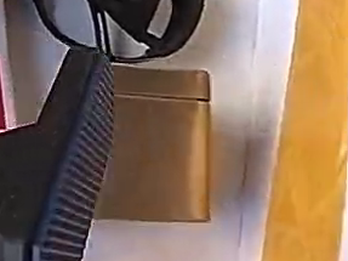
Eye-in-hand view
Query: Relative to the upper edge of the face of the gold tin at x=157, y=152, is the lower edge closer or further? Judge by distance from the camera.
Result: Closer
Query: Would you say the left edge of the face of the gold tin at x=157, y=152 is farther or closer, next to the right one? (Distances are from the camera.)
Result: Closer
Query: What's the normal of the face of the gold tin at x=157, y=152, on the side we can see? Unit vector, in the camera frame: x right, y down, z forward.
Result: [0.30, -0.19, -0.93]
